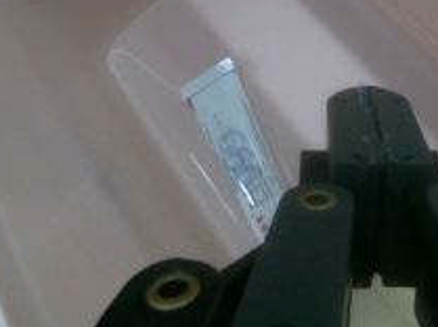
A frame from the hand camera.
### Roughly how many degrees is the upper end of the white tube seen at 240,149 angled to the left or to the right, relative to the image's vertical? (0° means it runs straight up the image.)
25 degrees left

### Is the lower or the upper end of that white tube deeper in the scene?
upper

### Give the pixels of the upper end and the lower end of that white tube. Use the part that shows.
203,68 and 278,232

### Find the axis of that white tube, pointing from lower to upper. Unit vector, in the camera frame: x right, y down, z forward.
x=-0.38, y=-0.86, z=0.33

